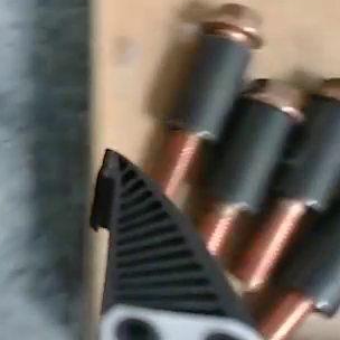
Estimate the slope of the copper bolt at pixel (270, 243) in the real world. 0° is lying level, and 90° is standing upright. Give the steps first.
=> Ends: lower (242, 287); upper (297, 199)
Axis, upper to lower (right, down, forward): [-0.54, 0.84, -0.05]
Up: [0.25, -0.06, -0.97]
Result: 8°
